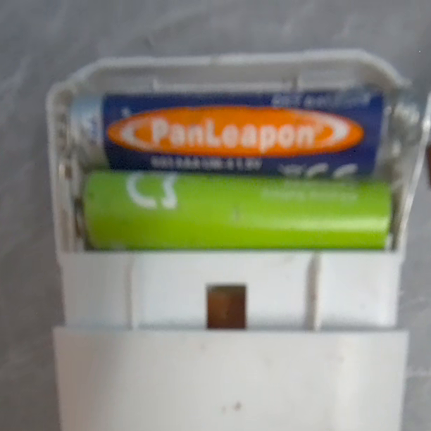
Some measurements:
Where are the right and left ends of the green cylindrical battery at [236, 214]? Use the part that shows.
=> [390, 217] and [83, 210]
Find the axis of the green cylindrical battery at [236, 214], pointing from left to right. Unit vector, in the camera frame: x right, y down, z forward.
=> [1.00, 0.01, -0.08]
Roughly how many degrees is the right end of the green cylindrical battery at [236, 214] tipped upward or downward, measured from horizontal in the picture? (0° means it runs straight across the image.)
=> 1° down
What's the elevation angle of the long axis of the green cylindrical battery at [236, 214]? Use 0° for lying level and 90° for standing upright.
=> 6°
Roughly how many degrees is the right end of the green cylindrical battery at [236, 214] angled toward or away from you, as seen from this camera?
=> 2° toward
